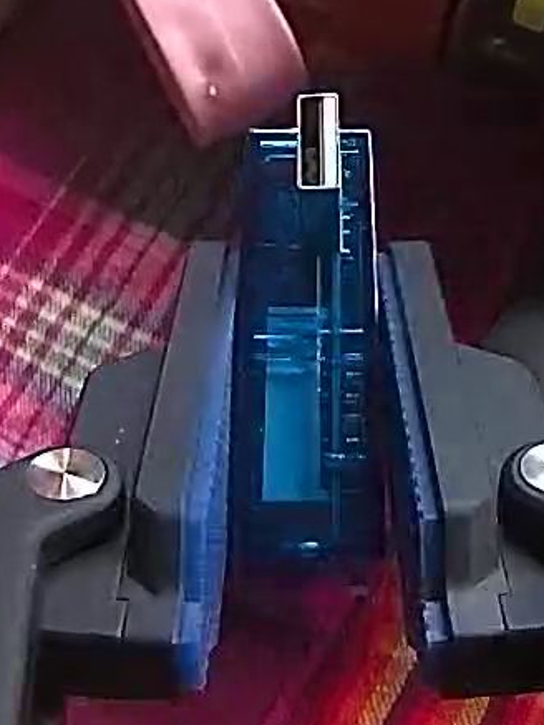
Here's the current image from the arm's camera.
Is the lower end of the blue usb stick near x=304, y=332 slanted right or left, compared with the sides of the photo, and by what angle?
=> 1 degree left
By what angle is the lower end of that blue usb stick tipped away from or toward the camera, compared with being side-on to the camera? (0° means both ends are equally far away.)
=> 12 degrees toward
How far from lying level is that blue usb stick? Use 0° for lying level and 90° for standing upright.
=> 11 degrees
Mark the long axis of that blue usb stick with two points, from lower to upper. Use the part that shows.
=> x=300, y=567 and x=308, y=95
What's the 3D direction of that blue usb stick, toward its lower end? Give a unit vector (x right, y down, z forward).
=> (-0.03, 0.98, -0.17)
